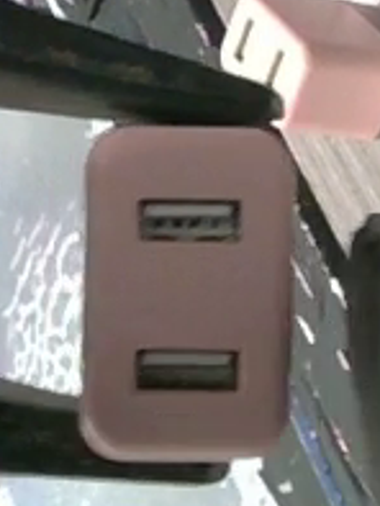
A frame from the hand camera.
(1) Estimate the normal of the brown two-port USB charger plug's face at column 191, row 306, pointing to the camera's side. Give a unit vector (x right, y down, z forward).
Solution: [-0.01, 0.10, -0.99]
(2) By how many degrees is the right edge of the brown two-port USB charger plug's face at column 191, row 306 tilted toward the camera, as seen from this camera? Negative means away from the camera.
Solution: 0
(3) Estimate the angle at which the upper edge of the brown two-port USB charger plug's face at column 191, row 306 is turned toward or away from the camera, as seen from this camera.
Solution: 9 degrees toward
